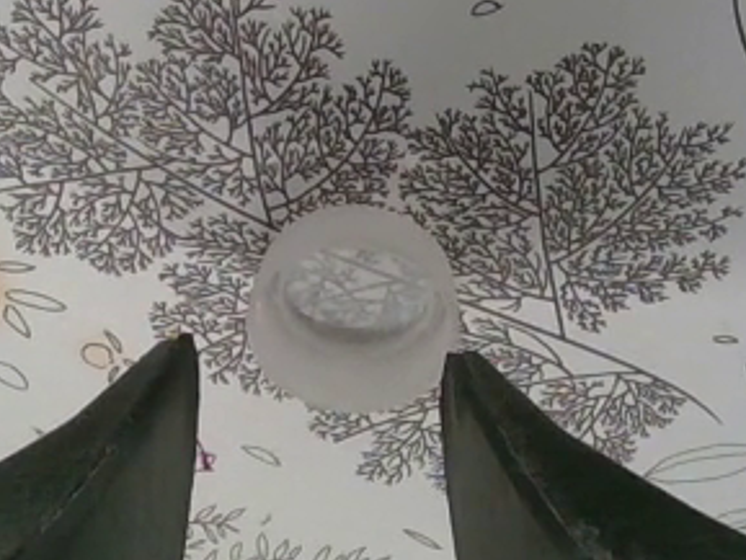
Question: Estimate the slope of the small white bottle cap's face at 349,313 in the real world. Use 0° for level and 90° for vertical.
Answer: 3 degrees

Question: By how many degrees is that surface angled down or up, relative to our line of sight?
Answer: 33 degrees down

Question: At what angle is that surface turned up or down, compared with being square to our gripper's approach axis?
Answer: 21 degrees up

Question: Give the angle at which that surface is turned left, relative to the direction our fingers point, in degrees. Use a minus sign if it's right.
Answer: 4

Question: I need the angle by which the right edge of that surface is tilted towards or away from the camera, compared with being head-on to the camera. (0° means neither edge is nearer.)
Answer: 4 degrees towards the camera

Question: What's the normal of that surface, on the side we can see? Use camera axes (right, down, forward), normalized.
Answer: x=-0.04, y=0.52, z=-0.85

